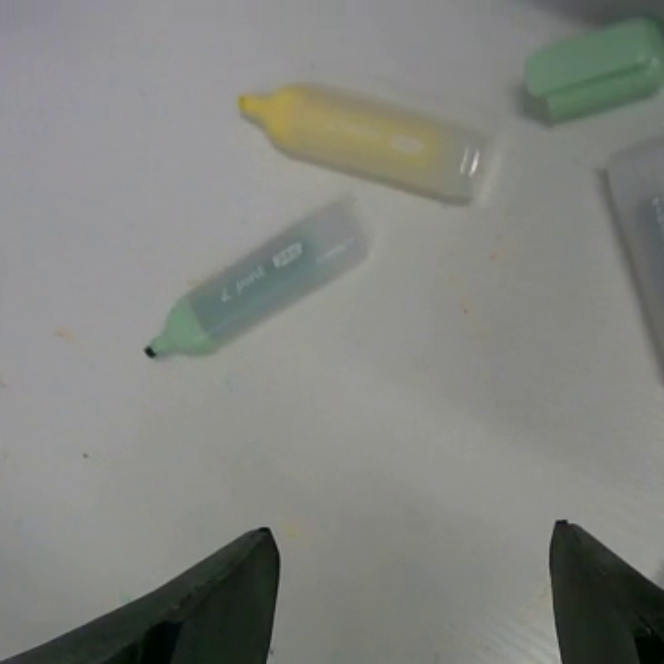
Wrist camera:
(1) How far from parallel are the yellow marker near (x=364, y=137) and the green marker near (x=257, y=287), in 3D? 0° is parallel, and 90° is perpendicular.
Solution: 47 degrees
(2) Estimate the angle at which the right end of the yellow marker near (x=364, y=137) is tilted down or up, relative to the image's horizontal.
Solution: down by 16 degrees
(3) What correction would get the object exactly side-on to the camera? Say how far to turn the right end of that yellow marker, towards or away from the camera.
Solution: turn it away from the camera by 27 degrees
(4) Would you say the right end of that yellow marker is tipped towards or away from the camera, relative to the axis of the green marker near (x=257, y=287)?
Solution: towards the camera
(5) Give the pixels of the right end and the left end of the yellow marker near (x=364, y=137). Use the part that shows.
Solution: (x=481, y=172) and (x=239, y=101)
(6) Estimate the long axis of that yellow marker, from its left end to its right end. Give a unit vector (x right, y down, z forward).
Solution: [0.86, 0.31, -0.41]
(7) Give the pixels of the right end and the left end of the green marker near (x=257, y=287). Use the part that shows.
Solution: (x=364, y=222) and (x=147, y=355)
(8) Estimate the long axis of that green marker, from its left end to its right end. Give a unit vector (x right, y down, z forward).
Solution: [0.83, -0.48, -0.29]
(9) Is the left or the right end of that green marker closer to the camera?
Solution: the right end
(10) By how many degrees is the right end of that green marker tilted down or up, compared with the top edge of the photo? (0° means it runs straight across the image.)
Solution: up by 32 degrees
